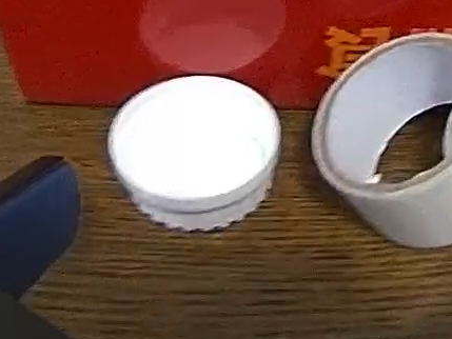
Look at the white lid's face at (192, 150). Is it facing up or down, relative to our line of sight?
Up
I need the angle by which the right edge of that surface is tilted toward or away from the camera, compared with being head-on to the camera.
Toward the camera by 5°
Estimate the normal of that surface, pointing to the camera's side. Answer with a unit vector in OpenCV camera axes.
[-0.04, -0.57, -0.82]
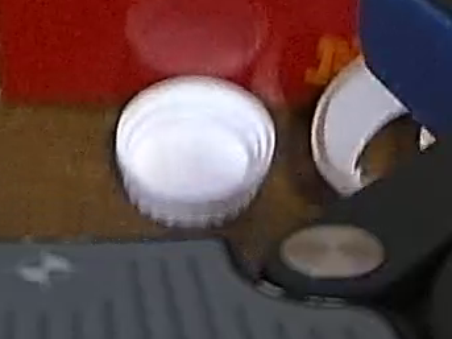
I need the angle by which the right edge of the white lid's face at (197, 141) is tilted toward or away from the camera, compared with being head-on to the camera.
Away from the camera by 7°
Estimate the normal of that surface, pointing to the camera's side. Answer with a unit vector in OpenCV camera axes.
[0.13, -0.52, -0.84]
